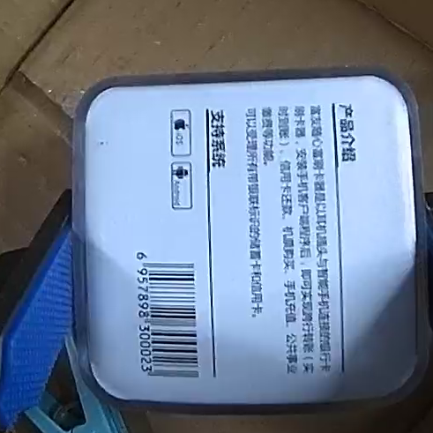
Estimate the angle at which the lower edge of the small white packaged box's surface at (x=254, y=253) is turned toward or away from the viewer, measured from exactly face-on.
5° away
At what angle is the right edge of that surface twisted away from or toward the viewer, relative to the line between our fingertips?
5° toward
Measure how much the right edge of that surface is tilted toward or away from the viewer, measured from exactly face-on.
4° toward
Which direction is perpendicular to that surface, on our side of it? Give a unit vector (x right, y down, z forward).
[-0.14, 0.02, -0.99]
